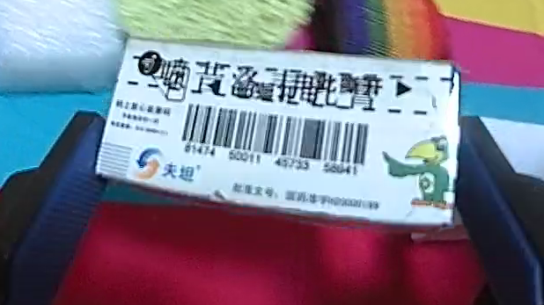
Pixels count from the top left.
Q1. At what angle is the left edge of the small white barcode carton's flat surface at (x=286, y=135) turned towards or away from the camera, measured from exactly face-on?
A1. 9 degrees away from the camera

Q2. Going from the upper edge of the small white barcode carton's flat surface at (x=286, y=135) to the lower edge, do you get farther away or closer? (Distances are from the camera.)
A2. closer

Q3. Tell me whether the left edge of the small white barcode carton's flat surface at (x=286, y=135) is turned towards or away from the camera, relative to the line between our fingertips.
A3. away from the camera

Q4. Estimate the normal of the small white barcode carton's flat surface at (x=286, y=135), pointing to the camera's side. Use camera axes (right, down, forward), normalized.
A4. [-0.18, -0.25, -0.95]

